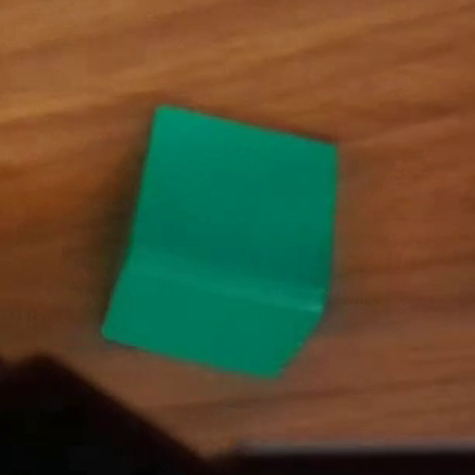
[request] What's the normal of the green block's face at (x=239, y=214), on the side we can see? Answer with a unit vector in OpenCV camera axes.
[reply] [0.16, -0.53, -0.83]
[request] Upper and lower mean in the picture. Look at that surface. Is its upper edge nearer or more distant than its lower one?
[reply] More distant.
